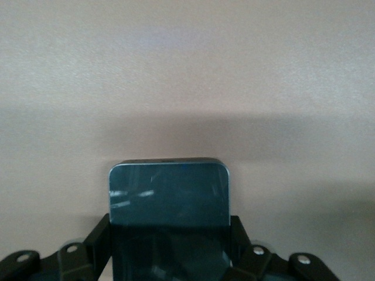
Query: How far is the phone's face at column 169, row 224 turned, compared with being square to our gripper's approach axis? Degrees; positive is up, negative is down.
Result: 6
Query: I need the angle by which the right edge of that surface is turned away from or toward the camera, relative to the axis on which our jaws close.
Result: 1 deg toward
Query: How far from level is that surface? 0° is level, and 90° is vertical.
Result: 9 deg
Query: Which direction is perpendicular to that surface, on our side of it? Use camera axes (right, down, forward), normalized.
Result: x=-0.02, y=0.01, z=-1.00
